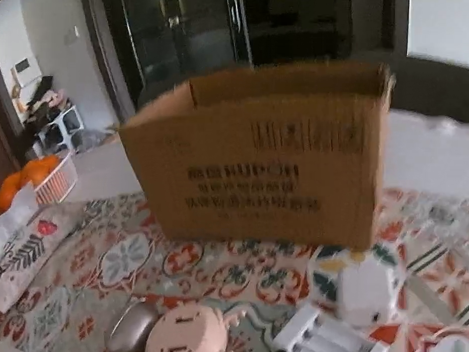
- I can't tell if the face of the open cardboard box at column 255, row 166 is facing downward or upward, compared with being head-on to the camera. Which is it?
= downward
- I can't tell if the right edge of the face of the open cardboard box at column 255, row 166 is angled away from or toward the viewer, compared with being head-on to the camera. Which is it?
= toward the viewer
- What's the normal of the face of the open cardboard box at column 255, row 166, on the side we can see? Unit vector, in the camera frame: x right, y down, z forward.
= [-0.36, 0.55, -0.76]
